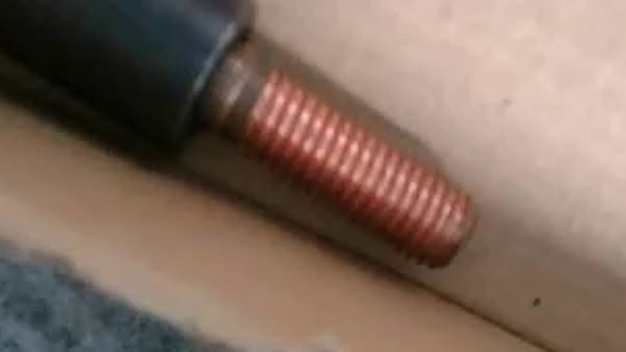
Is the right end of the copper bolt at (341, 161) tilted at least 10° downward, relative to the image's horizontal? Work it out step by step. Ends: right (463, 242); left (212, 76)
Result: yep
